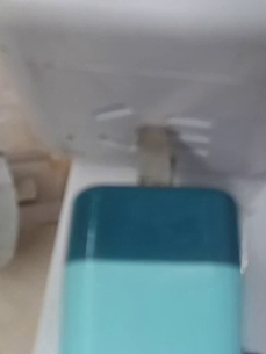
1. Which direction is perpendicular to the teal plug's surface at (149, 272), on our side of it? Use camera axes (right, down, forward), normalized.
[-0.05, -0.32, -0.95]
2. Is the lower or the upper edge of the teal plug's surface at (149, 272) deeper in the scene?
upper
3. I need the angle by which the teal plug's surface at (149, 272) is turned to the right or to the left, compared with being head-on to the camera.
1 deg left
